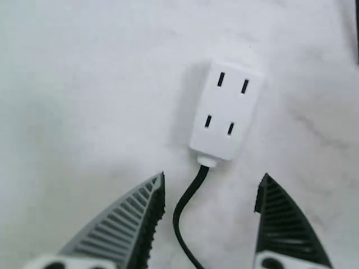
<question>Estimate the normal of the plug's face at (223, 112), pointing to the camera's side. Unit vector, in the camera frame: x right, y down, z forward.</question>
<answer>[-0.03, 0.29, -0.96]</answer>
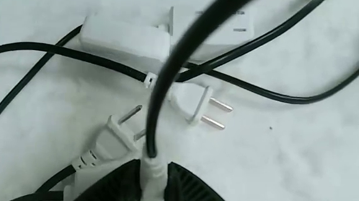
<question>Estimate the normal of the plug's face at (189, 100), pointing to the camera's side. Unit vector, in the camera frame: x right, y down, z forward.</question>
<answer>[0.24, -0.27, -0.93]</answer>
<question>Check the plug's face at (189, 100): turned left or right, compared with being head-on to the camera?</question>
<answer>right</answer>
